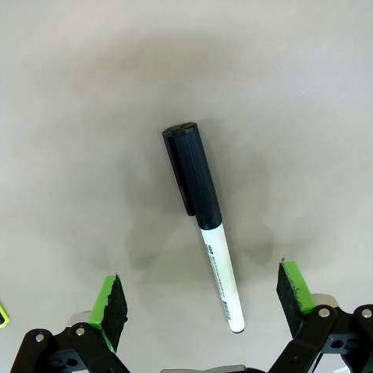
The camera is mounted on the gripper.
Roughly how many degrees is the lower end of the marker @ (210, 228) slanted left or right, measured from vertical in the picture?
17 deg right
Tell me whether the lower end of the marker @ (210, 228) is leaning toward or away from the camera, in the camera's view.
away from the camera
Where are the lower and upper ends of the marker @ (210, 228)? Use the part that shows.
(240, 332) and (178, 124)
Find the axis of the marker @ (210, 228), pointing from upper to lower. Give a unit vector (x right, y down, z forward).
[0.28, 0.87, 0.41]
